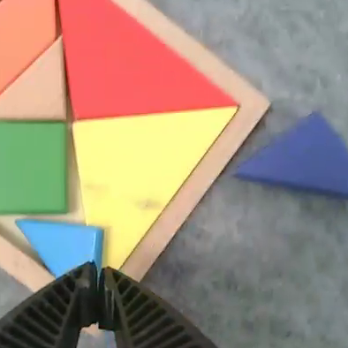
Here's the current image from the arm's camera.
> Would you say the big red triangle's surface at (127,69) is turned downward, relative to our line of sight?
no
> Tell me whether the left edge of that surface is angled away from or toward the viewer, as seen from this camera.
toward the viewer
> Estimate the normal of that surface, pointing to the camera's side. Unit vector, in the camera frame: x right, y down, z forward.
x=0.26, y=-0.16, z=-0.95
